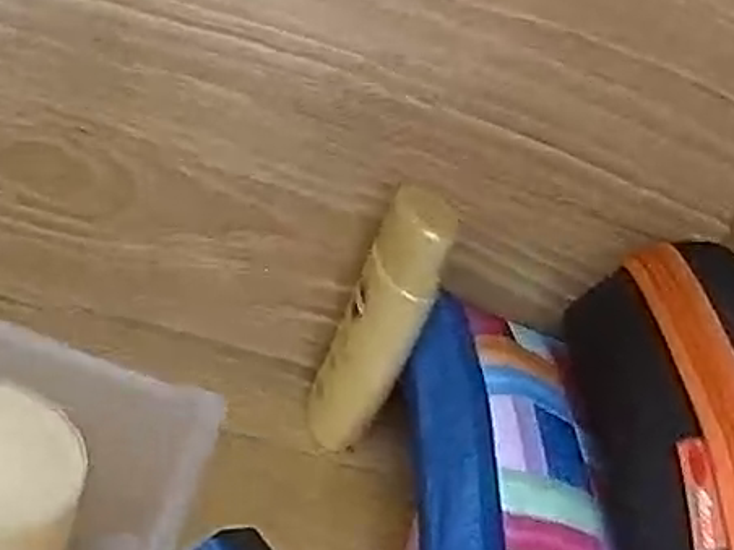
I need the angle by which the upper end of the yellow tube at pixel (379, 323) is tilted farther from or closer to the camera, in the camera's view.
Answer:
closer by 29 degrees
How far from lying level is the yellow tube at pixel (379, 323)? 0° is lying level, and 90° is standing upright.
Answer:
89 degrees
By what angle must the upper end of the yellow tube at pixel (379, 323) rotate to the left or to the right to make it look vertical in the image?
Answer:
turn it left by 24 degrees
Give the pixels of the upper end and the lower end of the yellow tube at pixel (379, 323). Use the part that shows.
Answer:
(433, 194) and (319, 450)
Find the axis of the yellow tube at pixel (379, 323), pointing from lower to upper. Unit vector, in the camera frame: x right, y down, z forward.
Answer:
[0.36, -0.82, -0.45]
